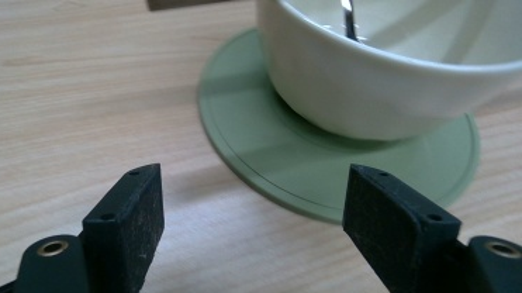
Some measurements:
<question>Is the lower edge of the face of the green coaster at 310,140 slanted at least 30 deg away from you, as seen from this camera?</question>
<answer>no</answer>
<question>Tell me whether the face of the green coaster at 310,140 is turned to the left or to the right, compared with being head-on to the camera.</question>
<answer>to the right</answer>
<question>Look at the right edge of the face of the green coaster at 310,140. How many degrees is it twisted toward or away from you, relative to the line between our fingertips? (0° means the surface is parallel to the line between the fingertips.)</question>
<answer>away from me by 4 deg</answer>
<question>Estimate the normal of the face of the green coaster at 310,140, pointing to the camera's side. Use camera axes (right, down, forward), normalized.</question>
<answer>x=0.16, y=-0.60, z=-0.78</answer>
